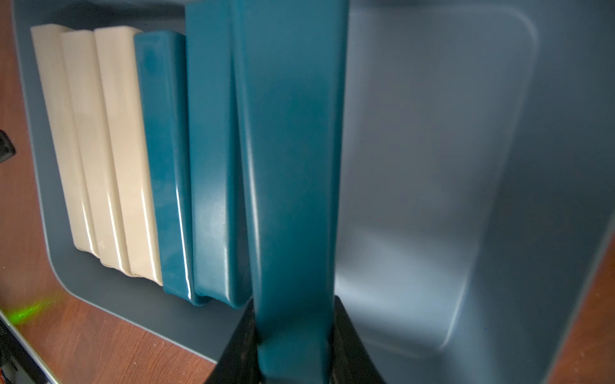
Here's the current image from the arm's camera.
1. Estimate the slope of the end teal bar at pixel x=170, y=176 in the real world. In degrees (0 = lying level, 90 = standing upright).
1 deg.
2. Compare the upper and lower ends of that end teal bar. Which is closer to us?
Upper.
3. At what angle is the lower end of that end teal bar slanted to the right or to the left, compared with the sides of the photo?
Right by 4 deg.
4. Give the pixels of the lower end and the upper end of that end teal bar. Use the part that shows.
x=180, y=311 and x=159, y=28
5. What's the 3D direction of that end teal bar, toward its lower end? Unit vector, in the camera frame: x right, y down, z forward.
[-0.06, 0.97, 0.23]
